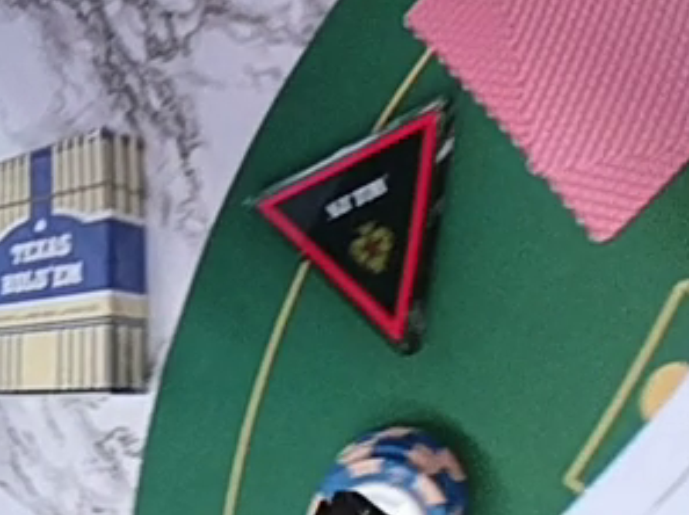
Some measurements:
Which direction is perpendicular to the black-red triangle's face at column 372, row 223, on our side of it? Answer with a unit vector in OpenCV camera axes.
x=-0.41, y=-0.12, z=-0.90
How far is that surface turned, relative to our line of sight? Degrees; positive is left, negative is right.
23
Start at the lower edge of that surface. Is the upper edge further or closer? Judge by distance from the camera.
further
